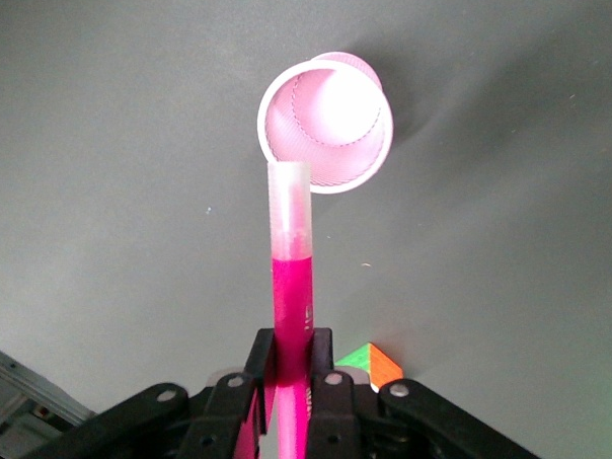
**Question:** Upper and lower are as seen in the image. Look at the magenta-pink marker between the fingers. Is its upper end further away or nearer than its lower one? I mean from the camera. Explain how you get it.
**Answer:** Ends: upper <290, 162>; lower <294, 458>
Axis, lower to upper (right, down, forward): x=-0.01, y=-0.98, z=-0.20
Result: nearer

